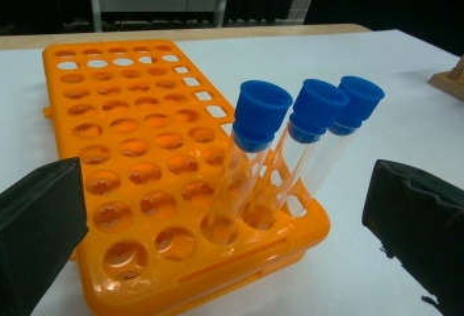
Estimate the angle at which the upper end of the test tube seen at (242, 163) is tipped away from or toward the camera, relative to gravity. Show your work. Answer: Ends: upper (269, 83); lower (215, 242)
Axis, lower to upper (right, down, forward): (0.20, -0.67, -0.72)
Up: (0.21, -0.72, -0.66)
Result: Toward the camera by 5°
